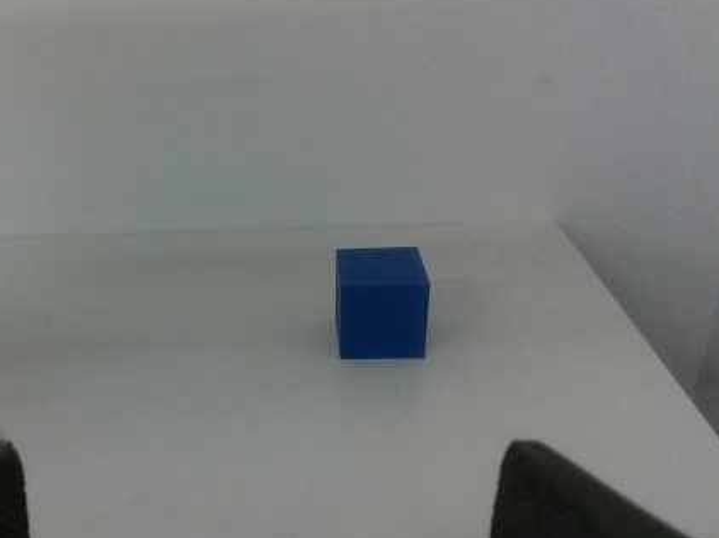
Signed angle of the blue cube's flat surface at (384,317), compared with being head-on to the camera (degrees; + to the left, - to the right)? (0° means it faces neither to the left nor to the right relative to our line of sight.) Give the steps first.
Normal (right, down, forward): x=0.11, y=0.52, z=-0.85
Result: -9
